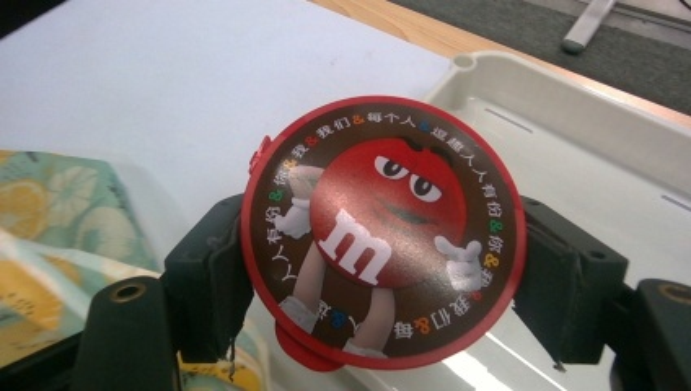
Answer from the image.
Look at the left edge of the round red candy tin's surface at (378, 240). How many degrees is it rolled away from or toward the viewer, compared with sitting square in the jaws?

0 deg

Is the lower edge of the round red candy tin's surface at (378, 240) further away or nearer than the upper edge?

Nearer

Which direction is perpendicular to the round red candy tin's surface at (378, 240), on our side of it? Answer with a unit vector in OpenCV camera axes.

x=0.01, y=-0.29, z=-0.96

